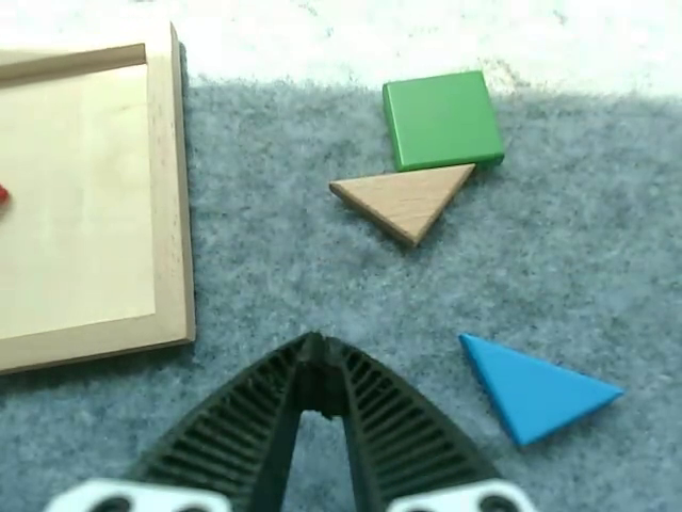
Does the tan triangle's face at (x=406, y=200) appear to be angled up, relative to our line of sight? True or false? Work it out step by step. Normal (right, down, forward): [-0.04, -0.30, -0.95]
Result: true
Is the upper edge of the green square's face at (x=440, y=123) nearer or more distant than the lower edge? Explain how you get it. Normal (right, down, forward): [-0.06, -0.29, -0.95]
Result: more distant
